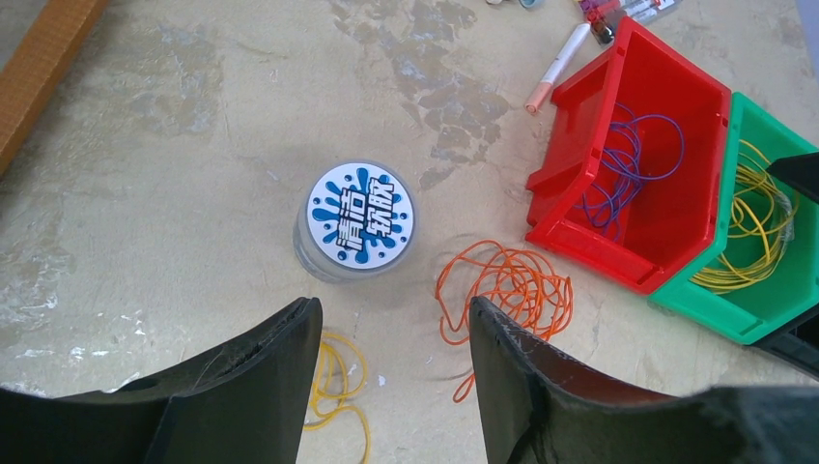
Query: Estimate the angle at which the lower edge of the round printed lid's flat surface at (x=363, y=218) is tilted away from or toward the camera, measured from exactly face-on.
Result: 12 degrees toward
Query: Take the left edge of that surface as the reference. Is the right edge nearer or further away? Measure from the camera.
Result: further away
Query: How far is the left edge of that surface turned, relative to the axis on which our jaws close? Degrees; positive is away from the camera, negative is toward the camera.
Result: -19
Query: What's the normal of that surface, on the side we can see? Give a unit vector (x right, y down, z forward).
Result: x=0.33, y=-0.18, z=-0.93
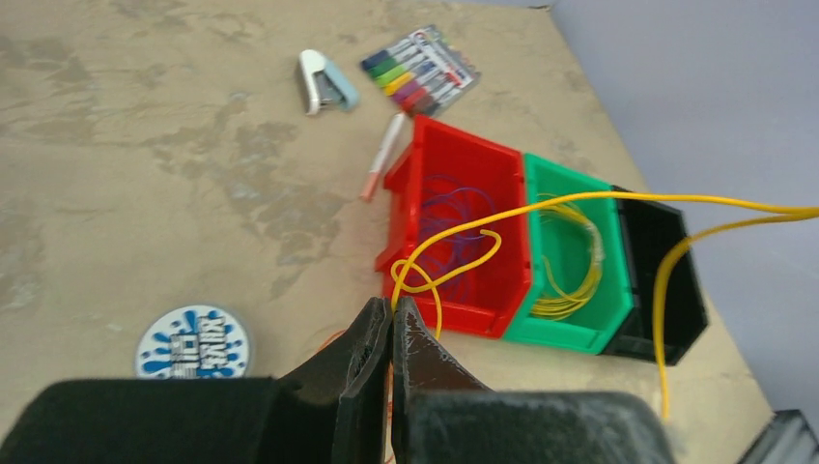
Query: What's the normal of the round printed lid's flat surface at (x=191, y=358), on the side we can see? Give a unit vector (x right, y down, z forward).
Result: x=0.42, y=-0.36, z=-0.83
